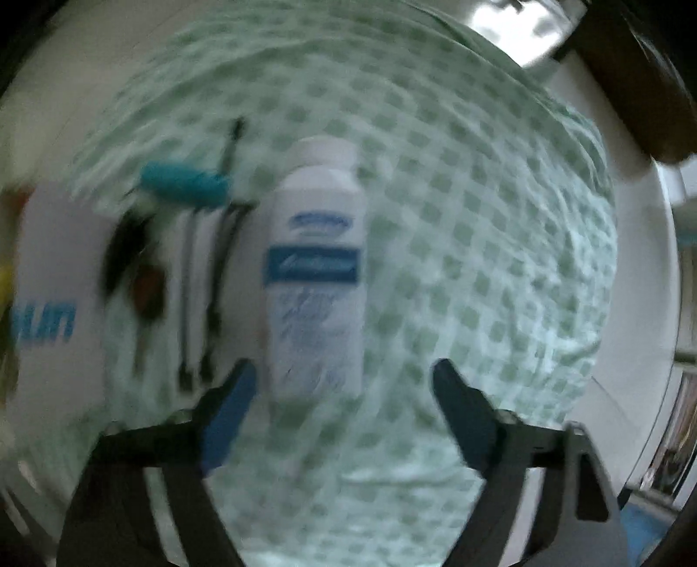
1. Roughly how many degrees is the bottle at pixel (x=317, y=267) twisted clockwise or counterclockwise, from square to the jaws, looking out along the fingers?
1 degree clockwise
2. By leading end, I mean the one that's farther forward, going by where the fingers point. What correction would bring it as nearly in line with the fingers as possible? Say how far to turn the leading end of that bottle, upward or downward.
turn it 70 degrees downward
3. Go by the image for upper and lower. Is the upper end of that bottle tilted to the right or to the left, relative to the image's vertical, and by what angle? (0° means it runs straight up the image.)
2 degrees to the right
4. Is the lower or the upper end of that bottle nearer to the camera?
the lower end
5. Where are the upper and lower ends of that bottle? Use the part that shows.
(x=324, y=136) and (x=315, y=400)
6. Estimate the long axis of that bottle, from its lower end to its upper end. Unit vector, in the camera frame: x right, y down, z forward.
[0.02, -0.99, 0.12]
